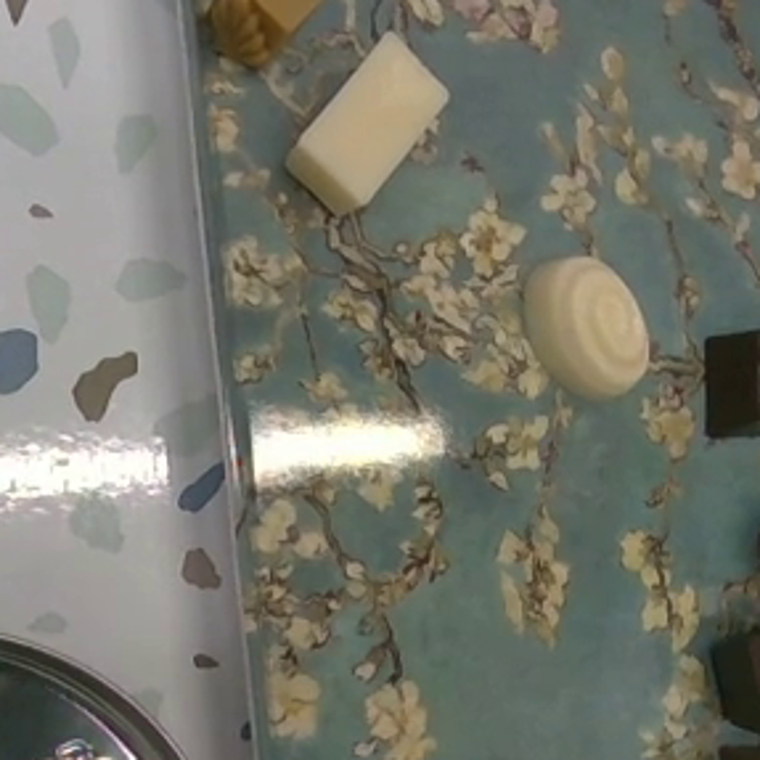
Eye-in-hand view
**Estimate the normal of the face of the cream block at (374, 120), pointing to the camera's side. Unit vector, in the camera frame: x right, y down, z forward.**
x=0.46, y=-0.17, z=-0.87

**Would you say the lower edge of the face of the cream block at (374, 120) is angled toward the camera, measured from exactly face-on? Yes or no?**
yes

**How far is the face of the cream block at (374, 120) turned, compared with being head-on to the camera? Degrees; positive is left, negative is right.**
-29

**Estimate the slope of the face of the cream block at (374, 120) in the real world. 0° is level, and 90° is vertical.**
2 degrees

